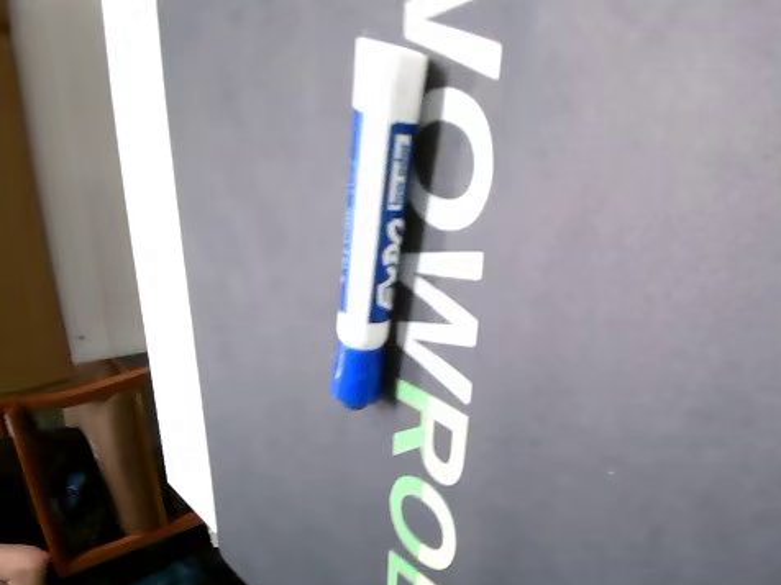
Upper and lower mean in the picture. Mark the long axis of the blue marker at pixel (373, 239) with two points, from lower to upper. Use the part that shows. (353, 407) and (396, 45)
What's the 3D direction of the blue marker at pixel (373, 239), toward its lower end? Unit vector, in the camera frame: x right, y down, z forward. x=-0.15, y=0.90, z=0.40
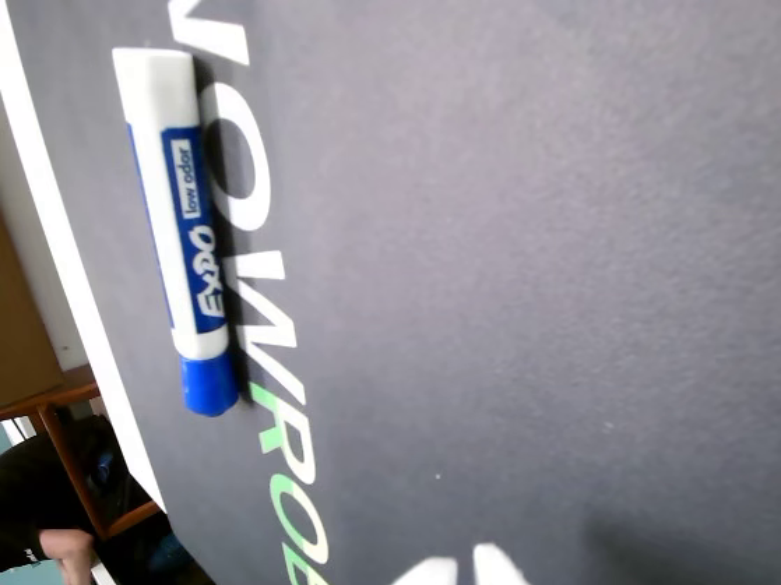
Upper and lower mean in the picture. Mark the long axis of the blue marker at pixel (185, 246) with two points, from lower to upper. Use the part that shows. (215, 416) and (153, 48)
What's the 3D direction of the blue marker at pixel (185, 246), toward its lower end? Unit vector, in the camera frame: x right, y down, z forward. x=-0.06, y=0.90, z=0.44
